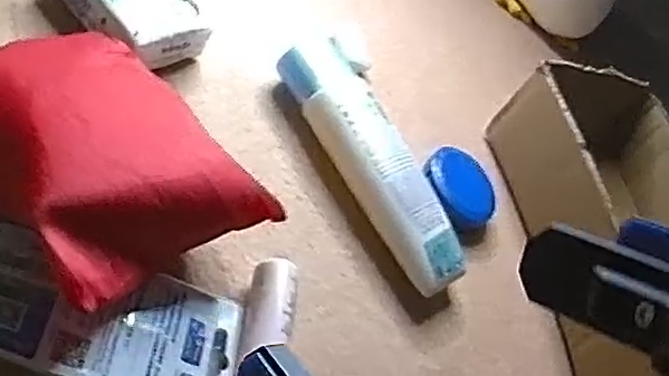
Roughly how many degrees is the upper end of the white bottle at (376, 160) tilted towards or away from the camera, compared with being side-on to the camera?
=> Away by 14°.
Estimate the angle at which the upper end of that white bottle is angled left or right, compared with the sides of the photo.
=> Left by 32°.
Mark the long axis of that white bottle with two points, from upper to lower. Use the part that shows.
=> (292, 36) and (450, 289)
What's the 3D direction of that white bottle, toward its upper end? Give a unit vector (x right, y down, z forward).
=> x=-0.52, y=-0.82, z=0.23
